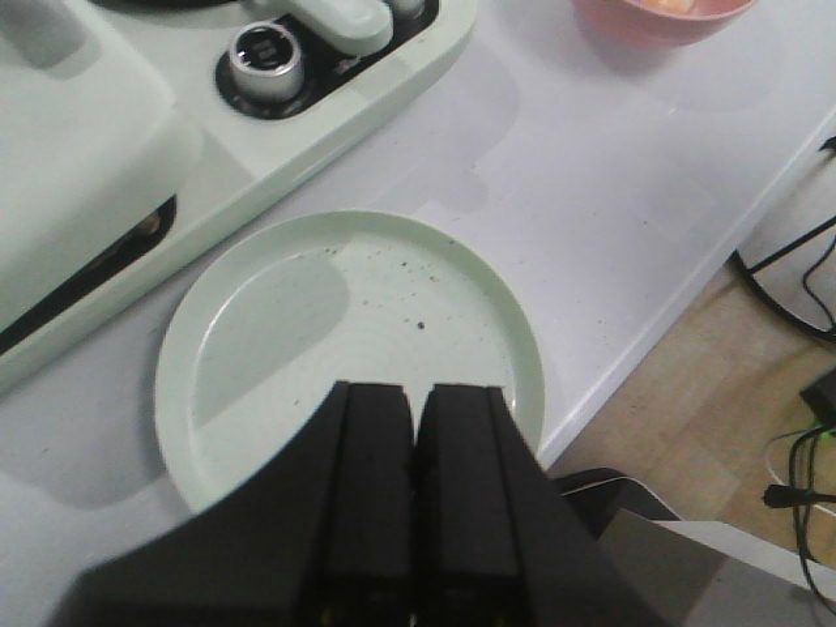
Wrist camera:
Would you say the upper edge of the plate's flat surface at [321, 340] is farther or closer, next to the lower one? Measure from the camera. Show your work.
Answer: Normal (right, down, forward): (0.13, -0.32, -0.94)
Result: farther
